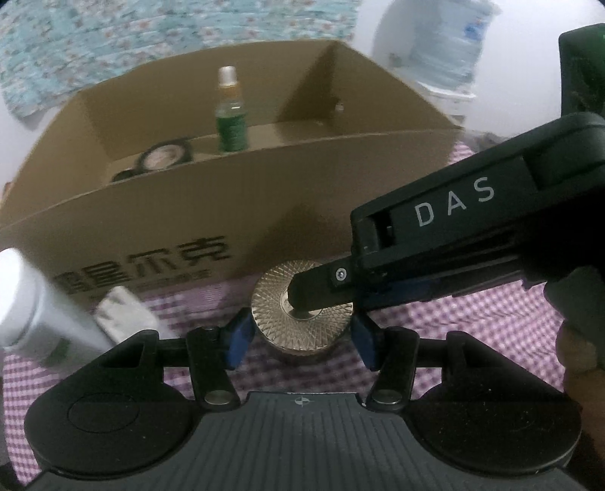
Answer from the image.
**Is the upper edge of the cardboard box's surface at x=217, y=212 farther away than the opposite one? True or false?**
false

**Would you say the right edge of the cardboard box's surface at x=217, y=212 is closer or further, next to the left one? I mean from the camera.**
further

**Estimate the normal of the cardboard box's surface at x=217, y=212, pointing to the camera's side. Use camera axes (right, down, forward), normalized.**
[0.30, 0.80, -0.52]

